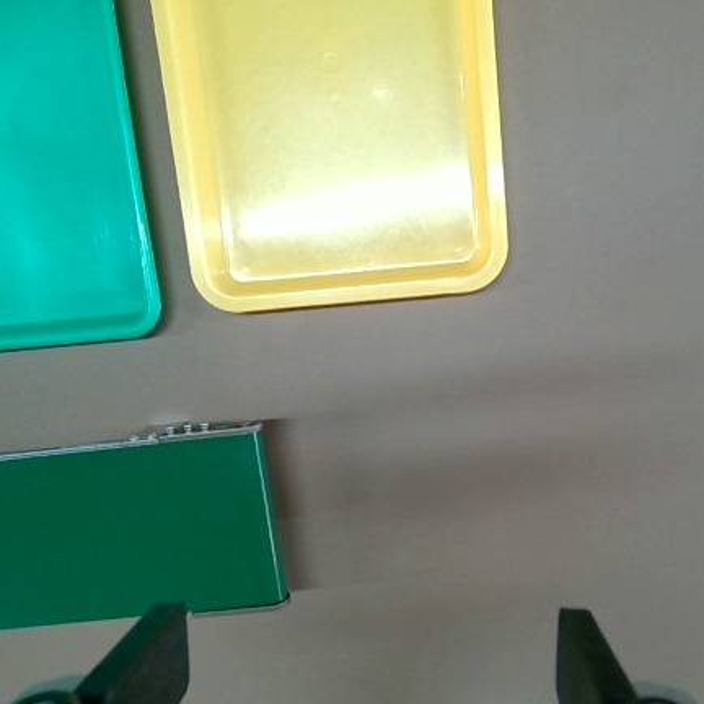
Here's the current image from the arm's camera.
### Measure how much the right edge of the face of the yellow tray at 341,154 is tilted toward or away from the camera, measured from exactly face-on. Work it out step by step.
Normal (right, down, forward): (-0.12, 0.13, -0.99)
Result: 7 deg toward.

